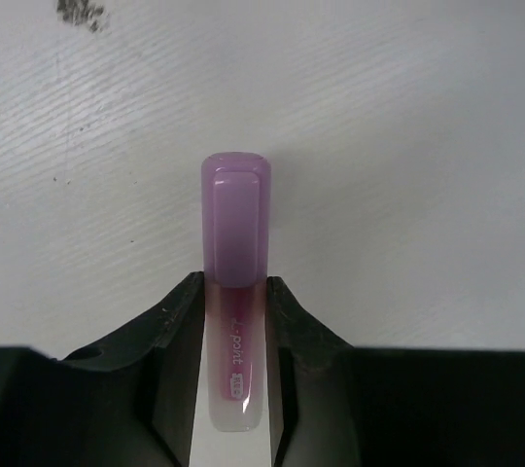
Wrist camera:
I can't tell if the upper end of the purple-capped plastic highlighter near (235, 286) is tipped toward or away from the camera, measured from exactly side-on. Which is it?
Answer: toward the camera
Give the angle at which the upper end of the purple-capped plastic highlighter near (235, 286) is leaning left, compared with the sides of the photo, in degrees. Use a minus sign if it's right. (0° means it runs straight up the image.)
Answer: -1
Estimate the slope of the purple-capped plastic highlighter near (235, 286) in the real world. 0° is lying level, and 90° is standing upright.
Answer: 10 degrees
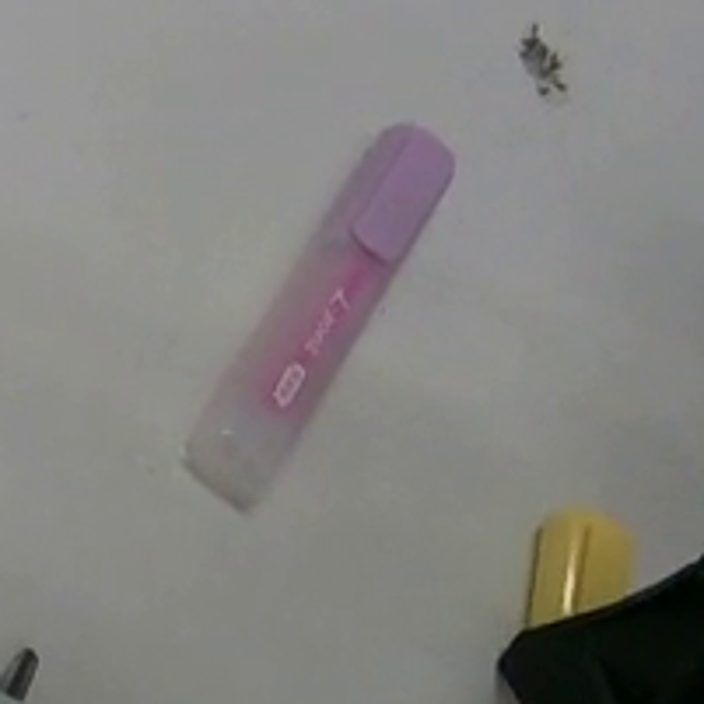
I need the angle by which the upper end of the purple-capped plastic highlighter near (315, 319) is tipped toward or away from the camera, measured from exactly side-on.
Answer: away from the camera by 33 degrees
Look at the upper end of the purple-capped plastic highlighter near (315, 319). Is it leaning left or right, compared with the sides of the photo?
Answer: right
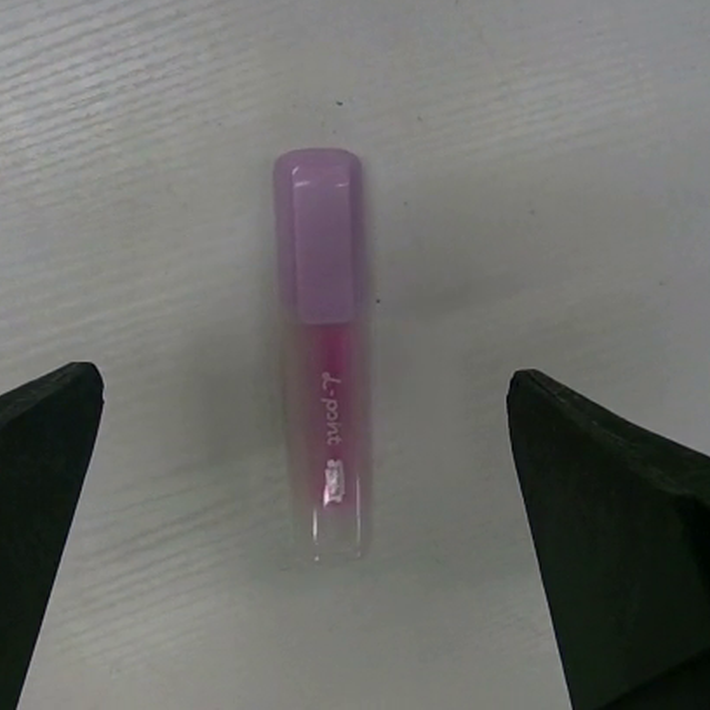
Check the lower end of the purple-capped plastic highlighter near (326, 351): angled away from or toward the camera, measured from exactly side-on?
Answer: away from the camera
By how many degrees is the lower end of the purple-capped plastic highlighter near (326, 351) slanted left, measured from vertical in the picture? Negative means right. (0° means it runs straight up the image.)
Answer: -3
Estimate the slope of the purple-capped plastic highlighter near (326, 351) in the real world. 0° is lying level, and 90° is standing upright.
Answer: 4 degrees
